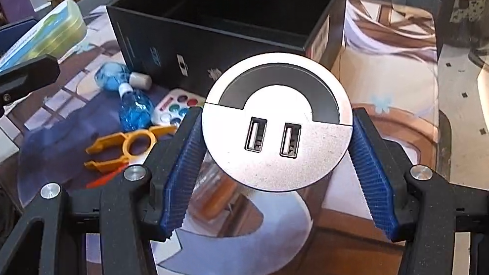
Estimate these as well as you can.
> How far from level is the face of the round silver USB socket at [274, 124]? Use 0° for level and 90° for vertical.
16°
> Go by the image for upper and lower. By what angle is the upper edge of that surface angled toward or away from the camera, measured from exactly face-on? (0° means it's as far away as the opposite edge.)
24° away
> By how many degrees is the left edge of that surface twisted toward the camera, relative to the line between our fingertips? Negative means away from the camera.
0
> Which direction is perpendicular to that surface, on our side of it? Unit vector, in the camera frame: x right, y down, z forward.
x=-0.08, y=-0.37, z=-0.93
